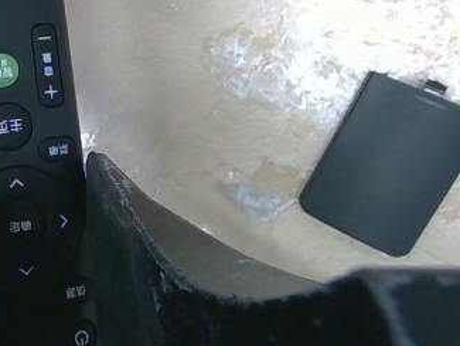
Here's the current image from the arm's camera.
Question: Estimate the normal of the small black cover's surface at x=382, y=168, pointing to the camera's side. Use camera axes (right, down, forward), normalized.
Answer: [-0.08, 0.15, -0.99]

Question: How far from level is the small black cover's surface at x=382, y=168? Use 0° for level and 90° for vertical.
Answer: 2°

